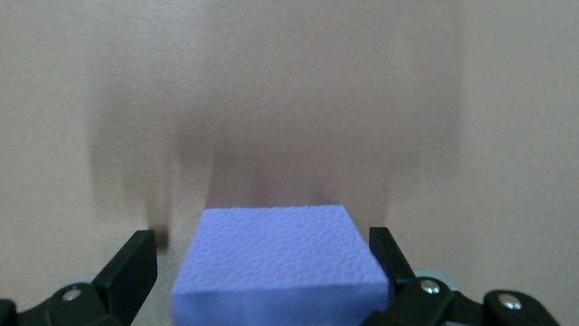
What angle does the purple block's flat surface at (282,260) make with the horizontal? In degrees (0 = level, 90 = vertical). 90°
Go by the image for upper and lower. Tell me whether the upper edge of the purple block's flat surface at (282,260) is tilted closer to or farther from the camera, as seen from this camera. farther
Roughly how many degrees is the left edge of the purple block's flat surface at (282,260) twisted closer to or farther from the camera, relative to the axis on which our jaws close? 0°
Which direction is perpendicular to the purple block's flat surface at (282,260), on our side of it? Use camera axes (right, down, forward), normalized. [0.00, -0.97, -0.25]
